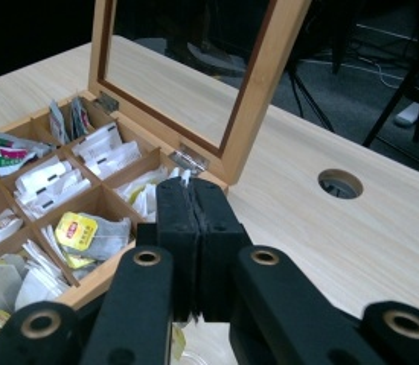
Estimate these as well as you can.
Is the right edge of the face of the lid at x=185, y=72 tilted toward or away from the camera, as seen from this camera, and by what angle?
41 deg toward the camera.

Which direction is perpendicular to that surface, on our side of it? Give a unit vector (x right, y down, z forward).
[-0.61, 0.25, -0.75]

